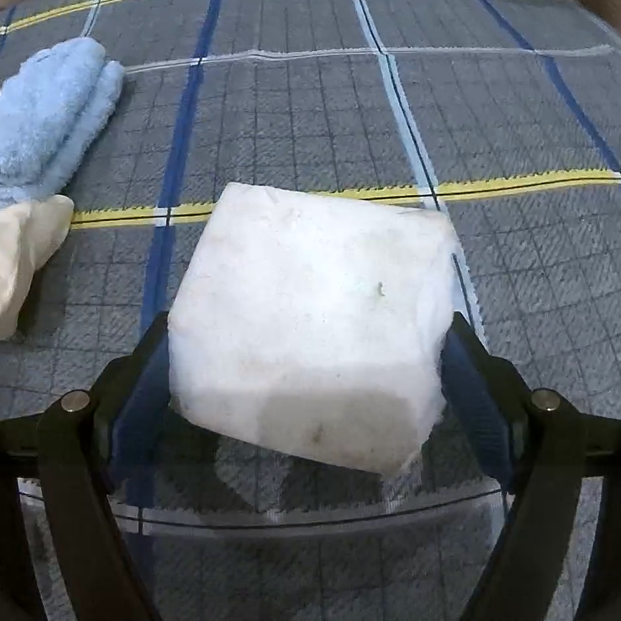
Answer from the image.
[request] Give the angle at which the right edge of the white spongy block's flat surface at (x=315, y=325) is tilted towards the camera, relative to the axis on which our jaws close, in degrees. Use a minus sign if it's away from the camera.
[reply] 3
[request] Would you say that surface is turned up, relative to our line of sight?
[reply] Yes.
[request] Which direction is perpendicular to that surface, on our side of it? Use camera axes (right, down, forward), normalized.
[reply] [-0.06, -0.33, -0.94]
